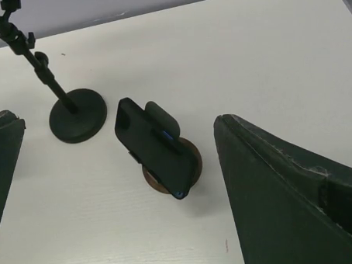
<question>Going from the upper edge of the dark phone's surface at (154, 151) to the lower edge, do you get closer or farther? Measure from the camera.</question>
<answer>Farther</answer>
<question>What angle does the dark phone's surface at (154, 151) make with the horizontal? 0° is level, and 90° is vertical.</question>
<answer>58°</answer>
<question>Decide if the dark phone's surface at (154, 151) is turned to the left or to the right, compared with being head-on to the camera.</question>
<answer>Left</answer>
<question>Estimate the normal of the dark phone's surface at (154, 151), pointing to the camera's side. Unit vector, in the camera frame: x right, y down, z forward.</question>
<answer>(-0.70, 0.31, -0.65)</answer>
